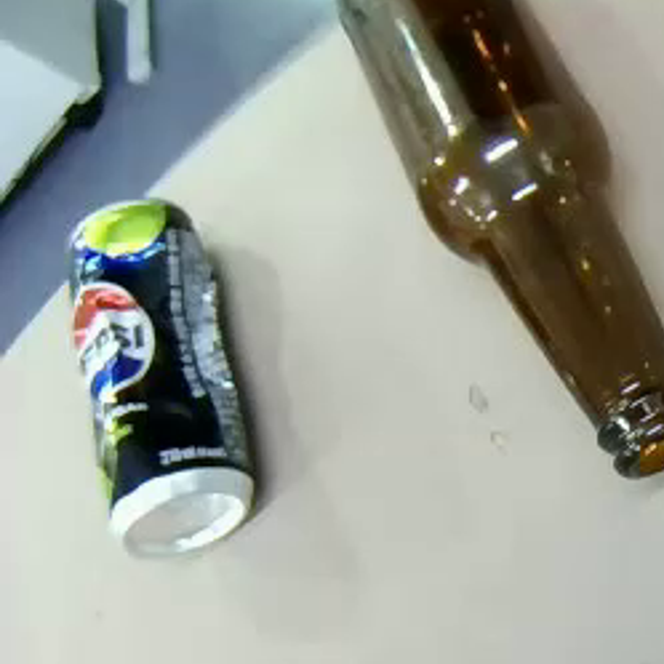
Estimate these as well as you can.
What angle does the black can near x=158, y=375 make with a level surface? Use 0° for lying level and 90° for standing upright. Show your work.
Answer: Ends: lower x=195, y=547; upper x=135, y=201
Axis, upper to lower (right, down, forward): [0.24, 0.85, -0.46]
Up: [-0.63, -0.24, -0.74]
Result: 1 degree
